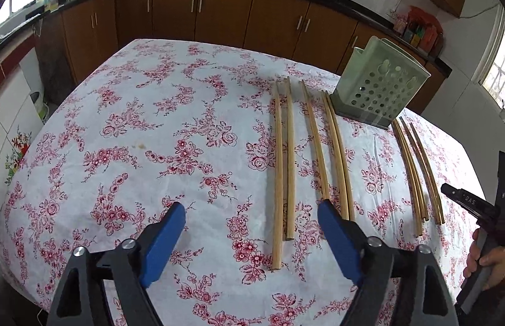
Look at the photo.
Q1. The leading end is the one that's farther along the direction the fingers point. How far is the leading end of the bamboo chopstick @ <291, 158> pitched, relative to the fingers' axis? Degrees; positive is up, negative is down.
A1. 35

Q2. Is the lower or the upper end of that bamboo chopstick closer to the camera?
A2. Lower

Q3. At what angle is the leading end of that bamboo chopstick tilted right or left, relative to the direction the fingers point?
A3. Right by 8 degrees

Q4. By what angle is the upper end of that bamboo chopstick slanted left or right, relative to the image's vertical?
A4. Left by 1 degree

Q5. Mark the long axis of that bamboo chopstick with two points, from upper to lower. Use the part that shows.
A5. <288, 76> and <289, 240>

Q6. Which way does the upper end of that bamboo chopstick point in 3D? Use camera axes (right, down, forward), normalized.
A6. (0.12, -0.80, 0.58)

